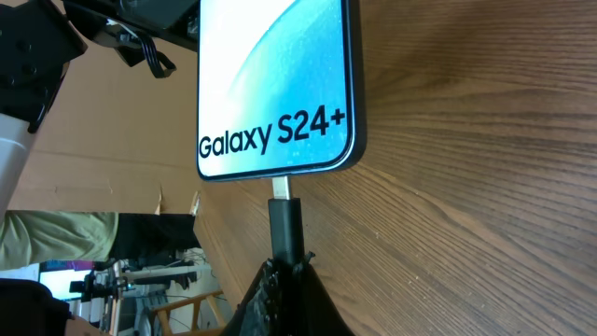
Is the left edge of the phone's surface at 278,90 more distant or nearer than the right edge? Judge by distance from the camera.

more distant

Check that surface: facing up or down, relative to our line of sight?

up

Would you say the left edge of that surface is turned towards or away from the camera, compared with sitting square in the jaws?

away

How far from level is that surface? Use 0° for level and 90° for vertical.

16 degrees

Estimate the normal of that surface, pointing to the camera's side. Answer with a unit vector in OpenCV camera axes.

x=-0.63, y=-0.07, z=-0.78

